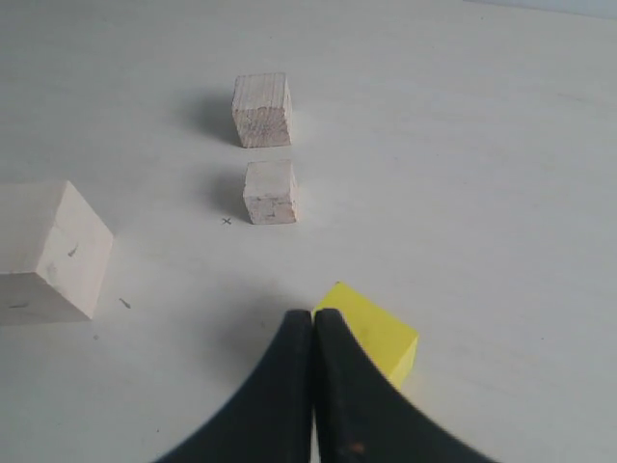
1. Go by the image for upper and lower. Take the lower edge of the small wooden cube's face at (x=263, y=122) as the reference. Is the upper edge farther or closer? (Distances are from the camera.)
Closer.
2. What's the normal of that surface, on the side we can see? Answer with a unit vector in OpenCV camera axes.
[-0.01, 0.83, -0.55]
